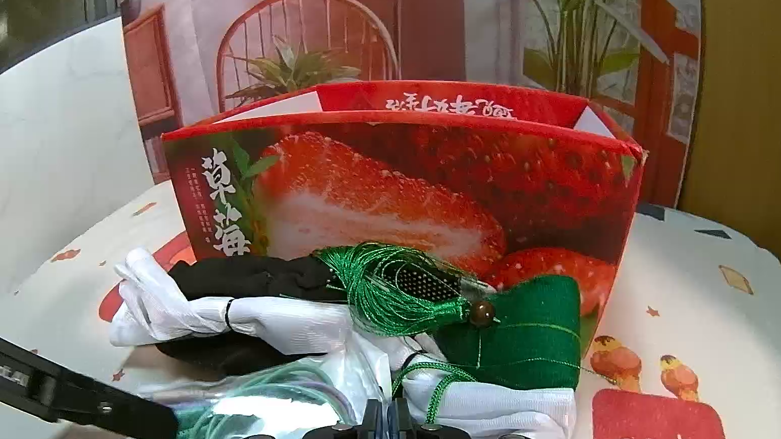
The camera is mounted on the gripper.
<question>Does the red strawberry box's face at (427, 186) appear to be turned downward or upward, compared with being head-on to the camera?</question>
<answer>Down.</answer>
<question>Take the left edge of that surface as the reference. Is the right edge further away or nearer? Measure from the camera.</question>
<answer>Nearer.</answer>
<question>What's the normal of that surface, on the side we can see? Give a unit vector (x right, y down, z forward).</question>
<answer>(-0.38, 0.40, -0.83)</answer>
